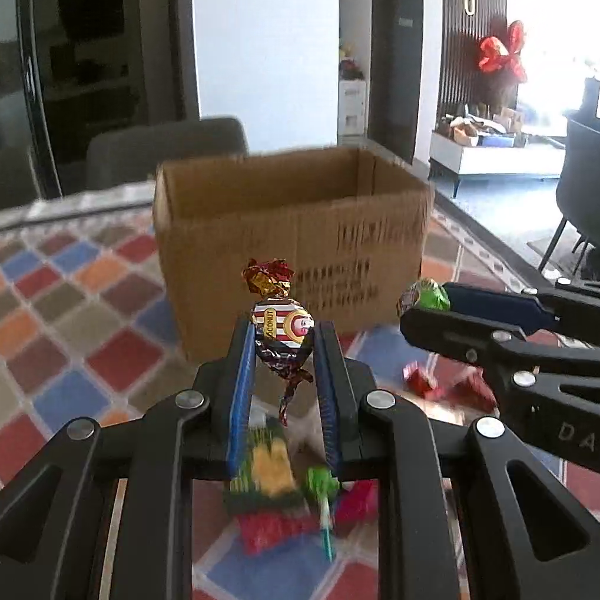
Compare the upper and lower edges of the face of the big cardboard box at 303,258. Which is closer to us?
upper
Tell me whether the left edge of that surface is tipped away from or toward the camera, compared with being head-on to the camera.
toward
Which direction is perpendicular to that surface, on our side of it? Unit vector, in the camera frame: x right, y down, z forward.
x=0.29, y=0.64, z=-0.71
